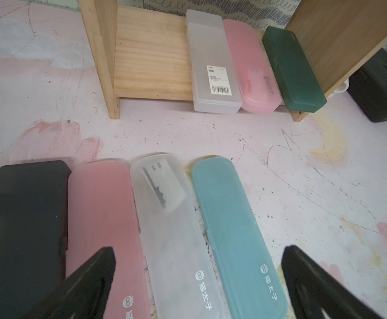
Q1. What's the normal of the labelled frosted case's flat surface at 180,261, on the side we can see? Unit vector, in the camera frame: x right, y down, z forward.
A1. [0.45, -0.45, -0.77]

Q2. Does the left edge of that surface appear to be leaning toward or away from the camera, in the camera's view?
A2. toward

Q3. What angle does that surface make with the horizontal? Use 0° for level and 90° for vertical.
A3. 15 deg

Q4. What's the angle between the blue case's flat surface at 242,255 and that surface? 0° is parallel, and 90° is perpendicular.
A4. 15 deg

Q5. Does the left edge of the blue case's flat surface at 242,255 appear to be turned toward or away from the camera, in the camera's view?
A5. toward

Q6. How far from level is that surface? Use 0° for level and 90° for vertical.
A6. 1 deg

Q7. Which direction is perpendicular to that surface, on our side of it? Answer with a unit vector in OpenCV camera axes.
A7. [0.21, -0.46, -0.86]

